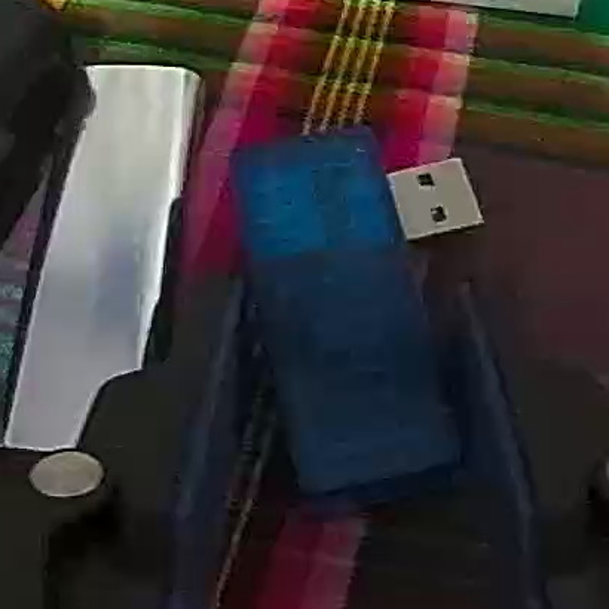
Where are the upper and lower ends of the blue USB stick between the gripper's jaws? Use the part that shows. column 297, row 136 and column 383, row 501
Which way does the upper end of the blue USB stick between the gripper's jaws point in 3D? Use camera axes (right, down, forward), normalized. x=-0.19, y=-0.91, z=0.37
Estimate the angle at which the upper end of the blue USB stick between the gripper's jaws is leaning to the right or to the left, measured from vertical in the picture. Left by 13°.
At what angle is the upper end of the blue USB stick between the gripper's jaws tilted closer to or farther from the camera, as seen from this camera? Farther by 21°.
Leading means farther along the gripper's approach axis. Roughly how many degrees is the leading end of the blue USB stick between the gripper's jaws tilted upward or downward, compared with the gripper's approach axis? Up by 39°.
